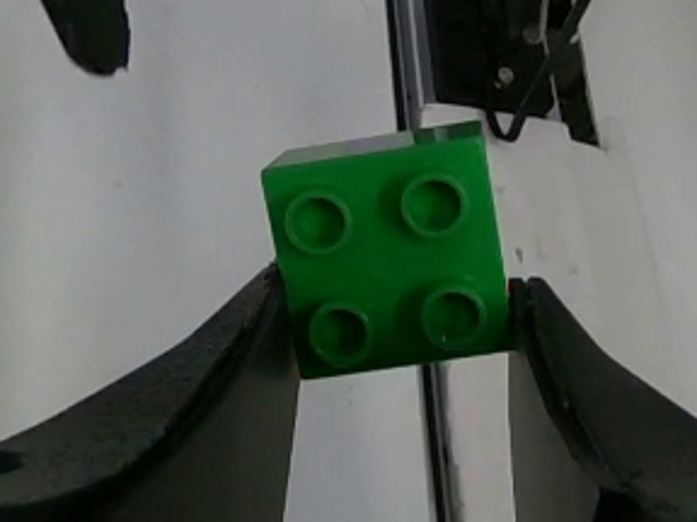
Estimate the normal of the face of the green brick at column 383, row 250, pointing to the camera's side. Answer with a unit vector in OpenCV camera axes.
[-0.14, 0.22, -0.97]

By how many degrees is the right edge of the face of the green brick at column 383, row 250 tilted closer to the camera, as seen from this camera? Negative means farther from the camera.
6

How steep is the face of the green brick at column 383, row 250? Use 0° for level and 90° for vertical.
44°

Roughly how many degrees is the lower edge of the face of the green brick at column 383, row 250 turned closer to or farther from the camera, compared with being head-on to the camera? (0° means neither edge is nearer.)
farther by 12°

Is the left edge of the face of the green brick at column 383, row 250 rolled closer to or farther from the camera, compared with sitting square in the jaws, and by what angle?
farther by 2°

